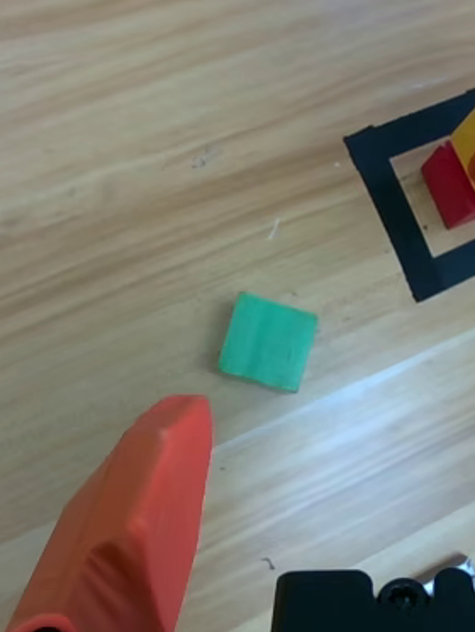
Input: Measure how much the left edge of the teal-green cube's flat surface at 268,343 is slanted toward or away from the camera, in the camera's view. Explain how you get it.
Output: Normal (right, down, forward): [0.03, -0.14, -0.99]
Result: 5° toward the camera
